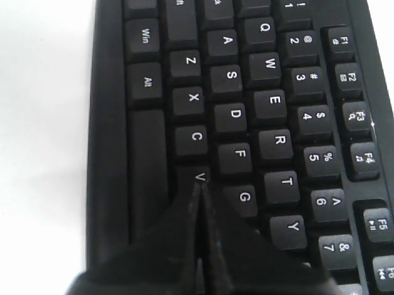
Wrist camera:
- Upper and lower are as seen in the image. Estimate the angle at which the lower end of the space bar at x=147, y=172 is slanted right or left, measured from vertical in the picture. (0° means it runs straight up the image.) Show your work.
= Ends: lower x=149, y=239; upper x=145, y=110
Result: 2 deg right
